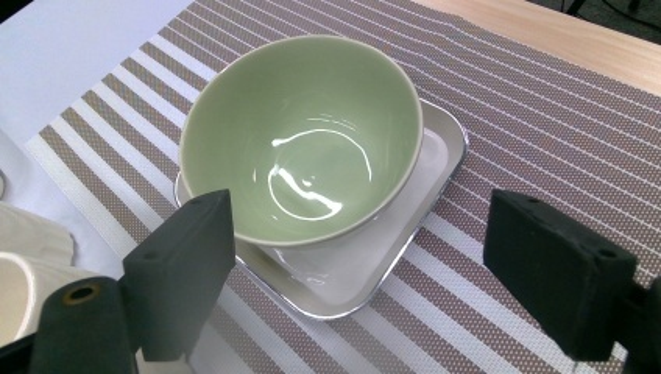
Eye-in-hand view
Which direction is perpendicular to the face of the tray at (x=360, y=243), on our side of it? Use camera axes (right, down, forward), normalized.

(-0.14, -0.41, -0.90)

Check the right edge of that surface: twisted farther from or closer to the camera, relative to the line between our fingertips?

closer to the camera

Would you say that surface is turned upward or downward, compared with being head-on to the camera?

upward

